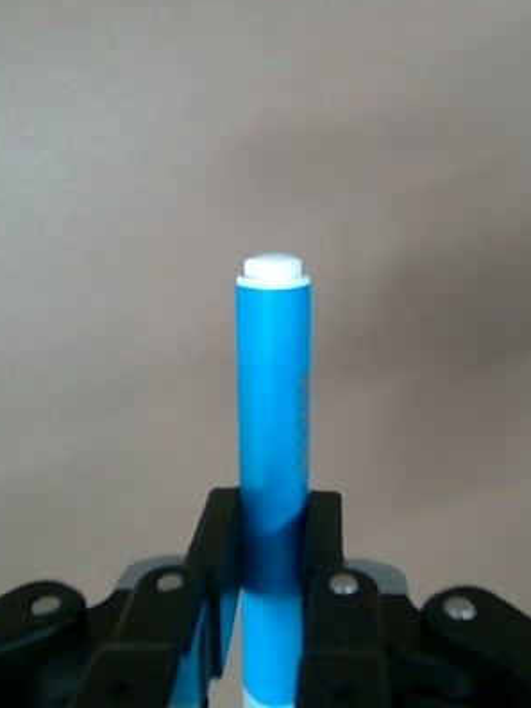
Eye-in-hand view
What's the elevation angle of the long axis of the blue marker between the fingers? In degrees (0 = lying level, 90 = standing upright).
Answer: 3 deg
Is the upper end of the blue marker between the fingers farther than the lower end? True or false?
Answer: false
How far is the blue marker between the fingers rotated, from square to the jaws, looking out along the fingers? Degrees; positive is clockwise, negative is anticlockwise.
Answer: 2
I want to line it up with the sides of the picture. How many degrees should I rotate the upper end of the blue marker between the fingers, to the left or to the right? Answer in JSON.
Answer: {"turn": "left", "degrees": 1}
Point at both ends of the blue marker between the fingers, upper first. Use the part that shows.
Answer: x=276, y=254 and x=272, y=707
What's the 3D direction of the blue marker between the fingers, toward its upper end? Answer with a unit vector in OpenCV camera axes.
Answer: [0.00, -0.96, -0.28]
